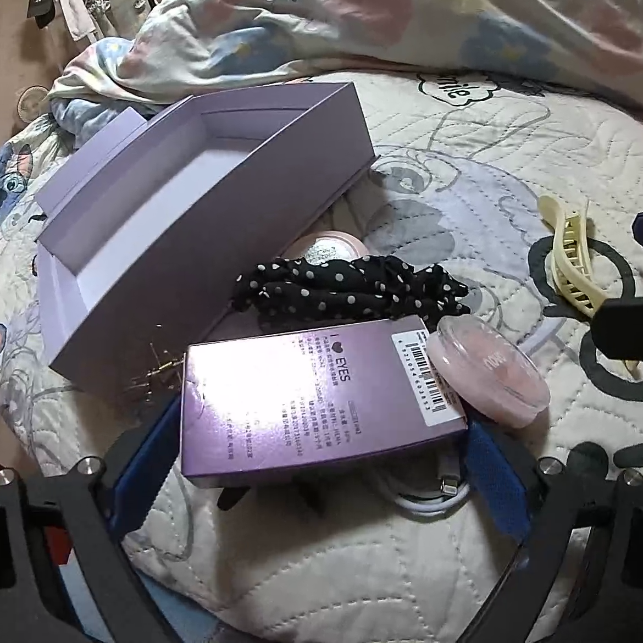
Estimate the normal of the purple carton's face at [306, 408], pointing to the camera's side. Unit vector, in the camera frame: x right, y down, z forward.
[0.00, -0.62, -0.78]
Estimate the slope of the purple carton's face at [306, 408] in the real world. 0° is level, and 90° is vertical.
13°.
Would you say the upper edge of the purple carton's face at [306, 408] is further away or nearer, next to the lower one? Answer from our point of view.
Further away.
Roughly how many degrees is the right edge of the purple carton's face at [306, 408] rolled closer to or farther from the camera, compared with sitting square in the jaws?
2° closer to the camera.
